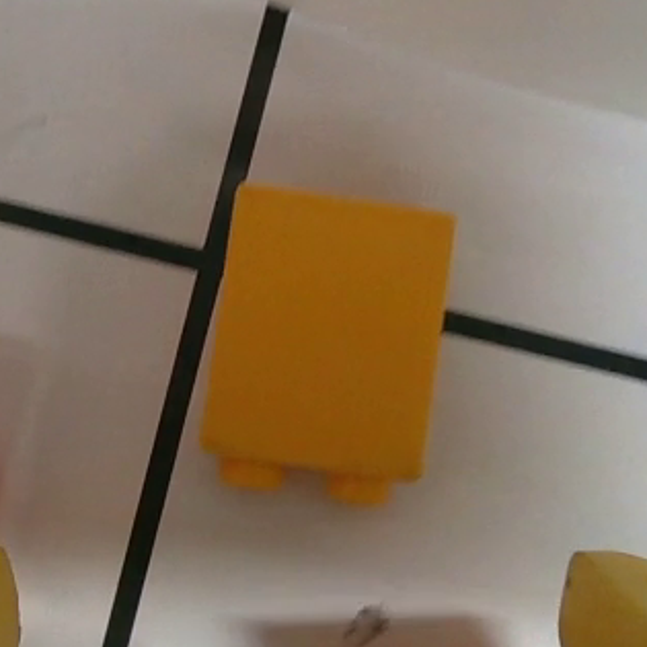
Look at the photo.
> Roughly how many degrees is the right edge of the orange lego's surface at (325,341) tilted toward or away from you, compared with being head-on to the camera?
3° away.
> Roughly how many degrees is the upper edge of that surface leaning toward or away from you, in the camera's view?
2° away.
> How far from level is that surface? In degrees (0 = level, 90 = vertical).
1°.
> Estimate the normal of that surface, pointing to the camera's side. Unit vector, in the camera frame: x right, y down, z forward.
[0.05, -0.05, -1.00]
